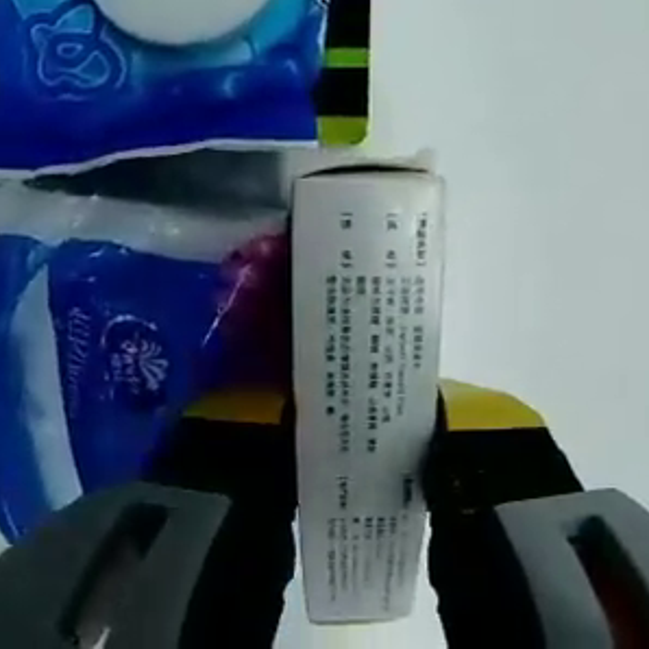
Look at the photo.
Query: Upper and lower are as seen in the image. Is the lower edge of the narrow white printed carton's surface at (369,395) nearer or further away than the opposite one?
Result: Further away.
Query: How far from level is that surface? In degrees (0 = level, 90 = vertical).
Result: 10°.
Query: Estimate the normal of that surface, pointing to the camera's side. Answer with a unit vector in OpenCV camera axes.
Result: [0.02, 0.13, -0.99]
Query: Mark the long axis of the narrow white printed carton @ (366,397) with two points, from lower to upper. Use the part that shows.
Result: (357,626) and (374,160)
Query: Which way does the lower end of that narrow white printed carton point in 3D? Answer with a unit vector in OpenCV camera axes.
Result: [-0.04, 0.99, 0.14]
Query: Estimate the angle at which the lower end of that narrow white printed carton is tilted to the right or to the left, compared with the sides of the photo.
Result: To the left by 2°.
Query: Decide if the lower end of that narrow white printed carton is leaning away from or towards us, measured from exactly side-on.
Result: Away from us.
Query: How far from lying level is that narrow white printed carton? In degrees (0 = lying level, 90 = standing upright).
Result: 9°.
